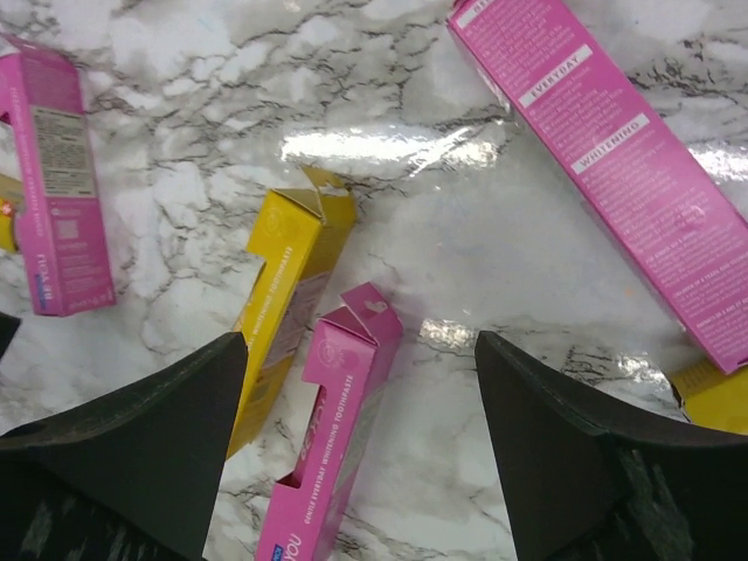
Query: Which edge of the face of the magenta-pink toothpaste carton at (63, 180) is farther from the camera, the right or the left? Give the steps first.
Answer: Normal (right, down, forward): [0.90, -0.02, -0.43]
Result: the right edge
